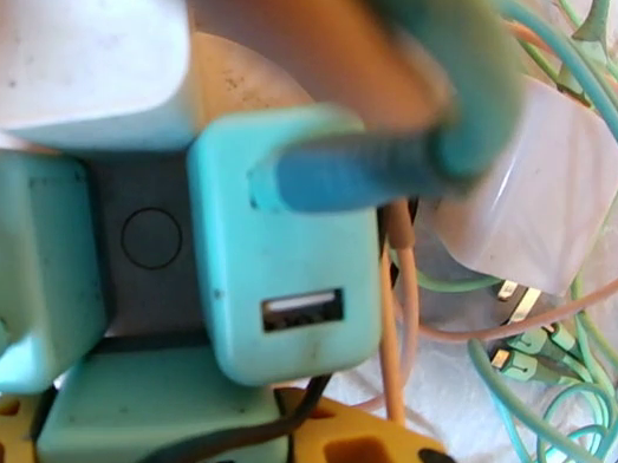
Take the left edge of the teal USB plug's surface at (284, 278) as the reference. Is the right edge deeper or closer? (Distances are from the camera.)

deeper

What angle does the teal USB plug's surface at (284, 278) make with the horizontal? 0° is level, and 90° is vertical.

5°

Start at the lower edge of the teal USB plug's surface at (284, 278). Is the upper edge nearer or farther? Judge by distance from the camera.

nearer

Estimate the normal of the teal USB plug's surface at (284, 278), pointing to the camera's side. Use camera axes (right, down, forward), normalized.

[0.20, 0.16, -0.97]

